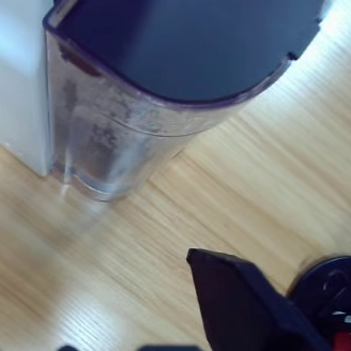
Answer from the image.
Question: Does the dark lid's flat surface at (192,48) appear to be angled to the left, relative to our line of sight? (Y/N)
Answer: N

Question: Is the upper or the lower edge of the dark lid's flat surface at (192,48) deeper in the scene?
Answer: Upper

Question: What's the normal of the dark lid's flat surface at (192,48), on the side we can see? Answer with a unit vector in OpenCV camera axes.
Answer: (0.34, -0.26, -0.90)

